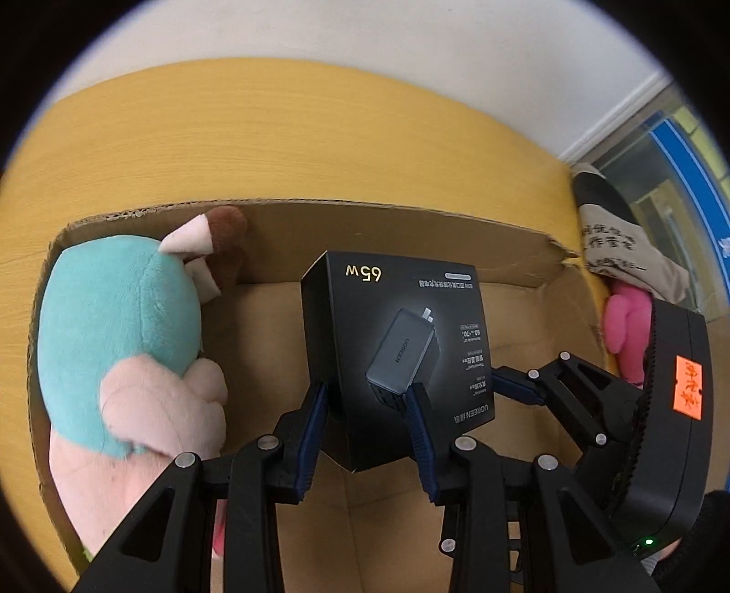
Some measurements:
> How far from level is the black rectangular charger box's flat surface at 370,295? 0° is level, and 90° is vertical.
11°
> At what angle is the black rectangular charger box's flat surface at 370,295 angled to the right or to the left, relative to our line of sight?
32° right
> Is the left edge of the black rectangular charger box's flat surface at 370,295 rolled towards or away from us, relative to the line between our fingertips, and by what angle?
29° towards
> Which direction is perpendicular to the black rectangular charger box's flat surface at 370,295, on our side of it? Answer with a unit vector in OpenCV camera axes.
[0.50, -0.24, -0.83]
